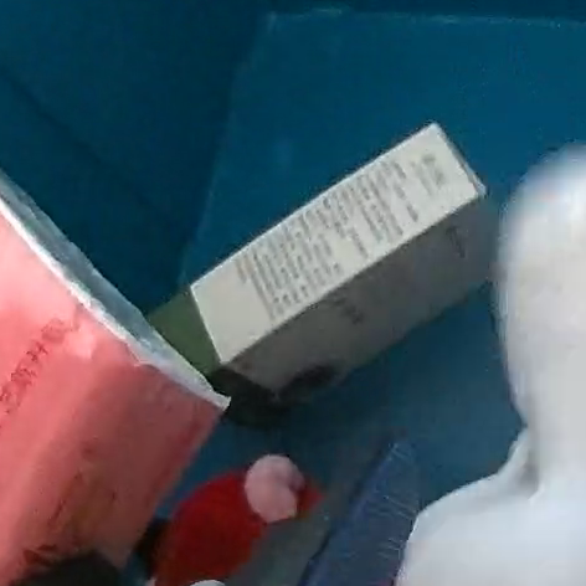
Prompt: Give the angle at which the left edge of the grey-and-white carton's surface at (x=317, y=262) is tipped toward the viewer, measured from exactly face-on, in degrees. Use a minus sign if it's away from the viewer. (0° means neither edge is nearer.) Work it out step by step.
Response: Normal (right, down, forward): (-0.39, -0.25, -0.88)
Result: -22

